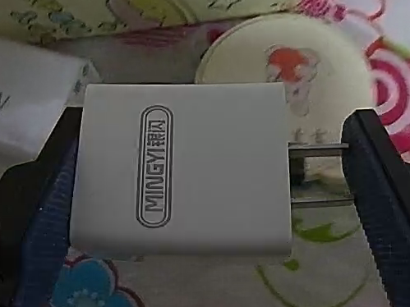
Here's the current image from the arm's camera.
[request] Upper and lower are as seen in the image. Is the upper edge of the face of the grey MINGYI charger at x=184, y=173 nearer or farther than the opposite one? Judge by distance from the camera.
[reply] farther
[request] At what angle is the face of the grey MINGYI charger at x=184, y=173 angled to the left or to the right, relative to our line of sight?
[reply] left by 8 degrees
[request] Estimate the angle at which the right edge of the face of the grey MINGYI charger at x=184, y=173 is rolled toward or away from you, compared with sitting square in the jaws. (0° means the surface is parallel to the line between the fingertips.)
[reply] toward by 5 degrees
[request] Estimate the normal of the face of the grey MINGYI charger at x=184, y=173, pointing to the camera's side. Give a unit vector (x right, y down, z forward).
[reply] x=-0.10, y=-0.31, z=-0.94
